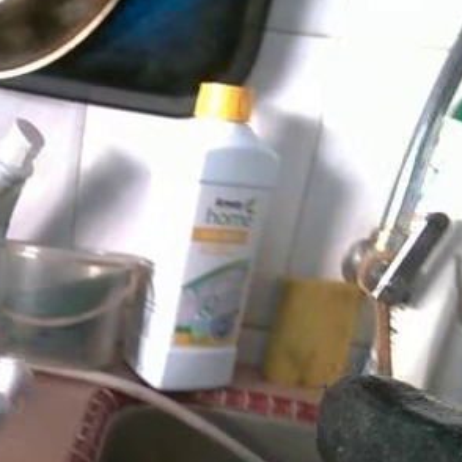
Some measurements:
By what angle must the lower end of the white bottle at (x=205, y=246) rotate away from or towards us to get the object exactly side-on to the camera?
Turn it 6 degrees towards us.
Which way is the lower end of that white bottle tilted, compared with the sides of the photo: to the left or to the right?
To the left.
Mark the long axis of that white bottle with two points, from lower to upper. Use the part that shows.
(x=177, y=392) and (x=236, y=86)
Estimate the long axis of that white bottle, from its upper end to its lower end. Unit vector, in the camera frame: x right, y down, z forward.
(-0.18, 0.98, 0.07)
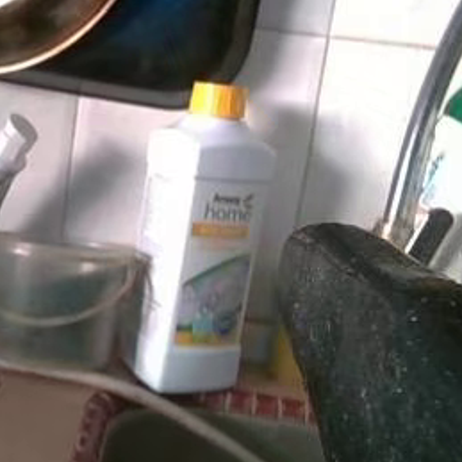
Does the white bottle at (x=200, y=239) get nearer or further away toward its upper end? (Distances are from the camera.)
Nearer.
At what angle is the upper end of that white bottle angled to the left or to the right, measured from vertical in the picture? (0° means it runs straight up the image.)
5 degrees to the right.
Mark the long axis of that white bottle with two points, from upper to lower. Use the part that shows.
(x=215, y=84) and (x=186, y=395)
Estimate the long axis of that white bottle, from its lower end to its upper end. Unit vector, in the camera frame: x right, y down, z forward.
(0.10, -0.99, -0.12)
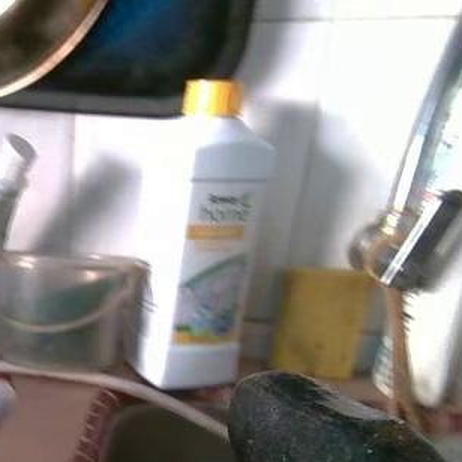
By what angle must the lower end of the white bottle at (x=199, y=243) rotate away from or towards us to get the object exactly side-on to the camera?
Turn it 6 degrees towards us.
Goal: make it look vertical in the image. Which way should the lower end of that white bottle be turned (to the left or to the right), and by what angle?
Turn it 6 degrees to the right.
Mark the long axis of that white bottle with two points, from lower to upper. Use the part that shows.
(x=184, y=390) and (x=215, y=81)
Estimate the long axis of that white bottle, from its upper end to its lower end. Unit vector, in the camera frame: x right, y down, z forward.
(-0.08, 0.99, 0.08)
